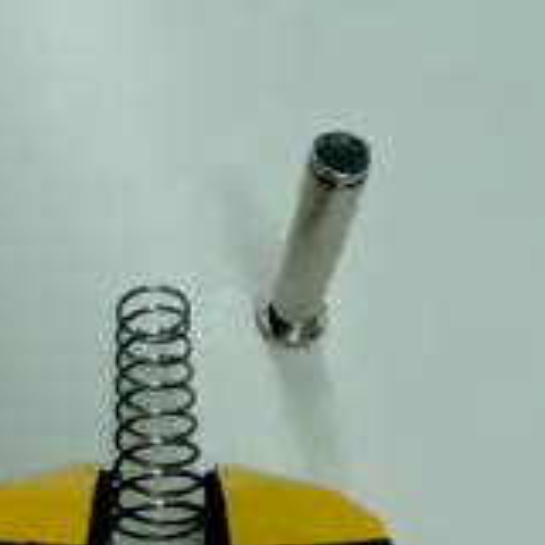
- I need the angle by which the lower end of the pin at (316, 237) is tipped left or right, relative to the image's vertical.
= Left by 17 degrees
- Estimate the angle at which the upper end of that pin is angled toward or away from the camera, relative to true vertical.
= 0 degrees
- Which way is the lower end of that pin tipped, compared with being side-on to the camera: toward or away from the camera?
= Away from the camera
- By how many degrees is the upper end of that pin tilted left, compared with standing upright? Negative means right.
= 0
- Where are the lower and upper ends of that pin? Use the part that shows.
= (283, 343) and (347, 131)
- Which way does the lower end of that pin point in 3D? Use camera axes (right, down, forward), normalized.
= x=-0.14, y=0.56, z=0.82
